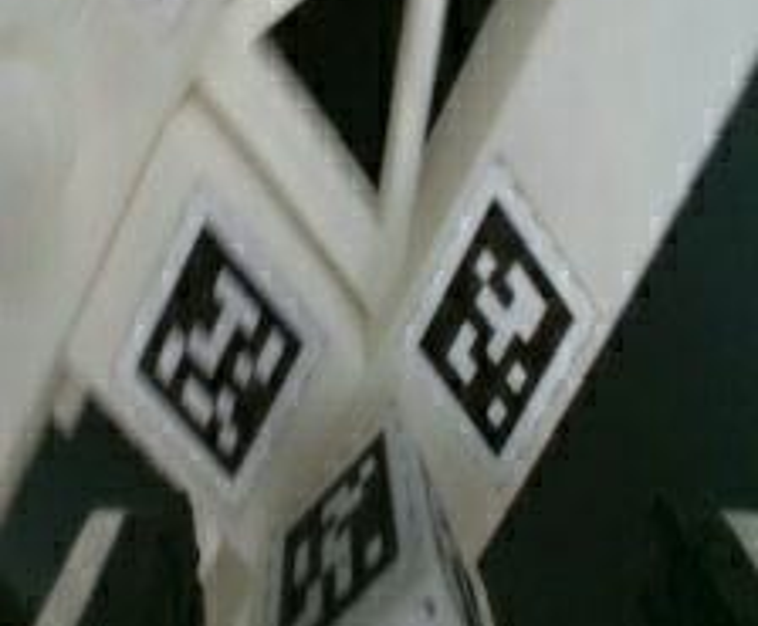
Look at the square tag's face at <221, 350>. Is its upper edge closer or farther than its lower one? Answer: Closer.
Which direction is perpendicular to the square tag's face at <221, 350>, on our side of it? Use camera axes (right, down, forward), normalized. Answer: x=0.06, y=0.31, z=-0.95
